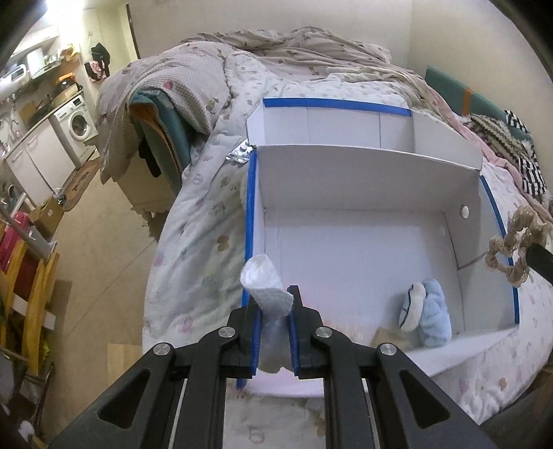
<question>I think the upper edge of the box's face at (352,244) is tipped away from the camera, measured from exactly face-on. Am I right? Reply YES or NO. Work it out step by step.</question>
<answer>Normal (right, down, forward): x=-0.05, y=-0.46, z=-0.89
Result: YES</answer>
